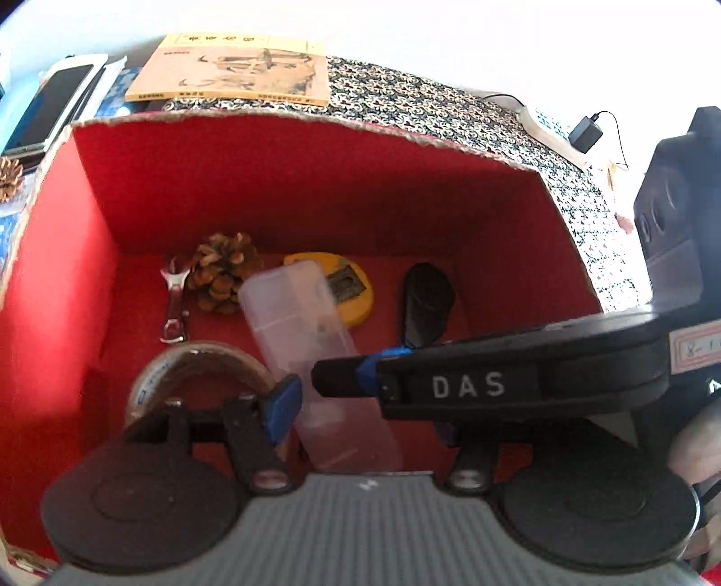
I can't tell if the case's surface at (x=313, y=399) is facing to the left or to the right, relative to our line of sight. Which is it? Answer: right
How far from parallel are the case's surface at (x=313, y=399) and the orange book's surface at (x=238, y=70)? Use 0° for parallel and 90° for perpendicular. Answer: 9 degrees
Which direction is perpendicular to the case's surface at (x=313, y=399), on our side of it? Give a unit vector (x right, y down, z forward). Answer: (0.34, -0.23, -0.91)
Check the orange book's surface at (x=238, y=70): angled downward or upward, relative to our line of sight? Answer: up
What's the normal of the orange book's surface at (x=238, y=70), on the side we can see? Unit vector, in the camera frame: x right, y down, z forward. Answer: (0.31, -0.37, -0.87)
